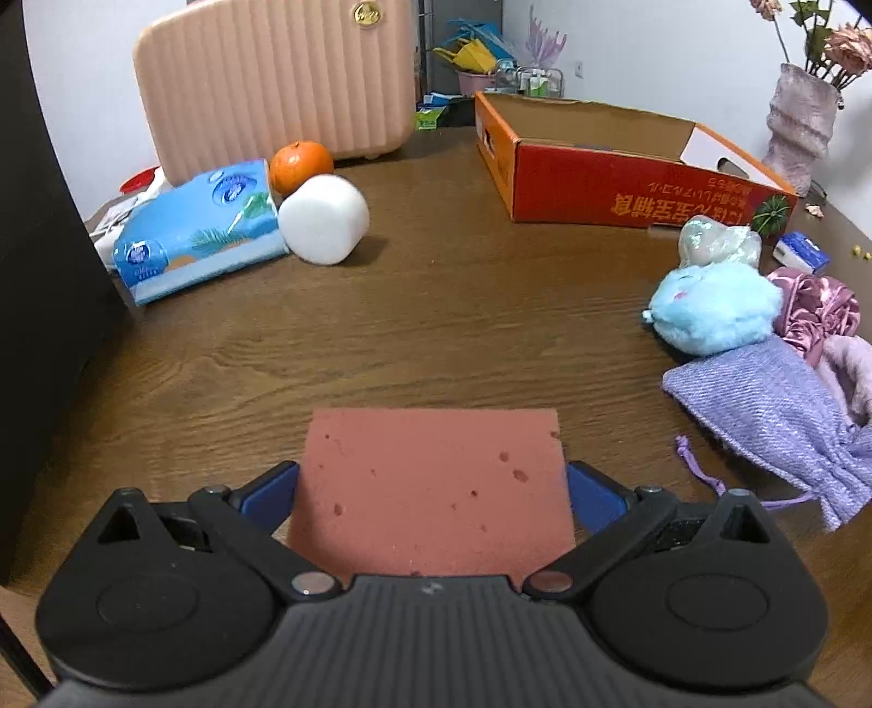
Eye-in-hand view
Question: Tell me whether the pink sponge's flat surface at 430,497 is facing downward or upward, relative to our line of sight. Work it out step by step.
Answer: Normal (right, down, forward): (-0.03, -0.72, -0.69)
Result: Up.

